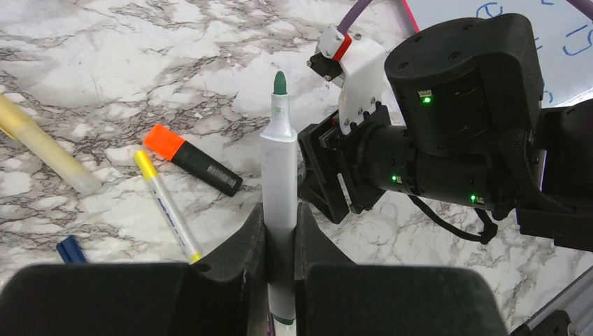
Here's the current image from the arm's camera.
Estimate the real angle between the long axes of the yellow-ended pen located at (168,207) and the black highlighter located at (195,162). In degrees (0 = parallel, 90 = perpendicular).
31°

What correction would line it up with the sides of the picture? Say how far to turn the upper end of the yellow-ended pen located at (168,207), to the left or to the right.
turn it right by 29°

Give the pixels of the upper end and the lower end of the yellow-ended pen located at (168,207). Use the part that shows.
(137,151) and (197,260)

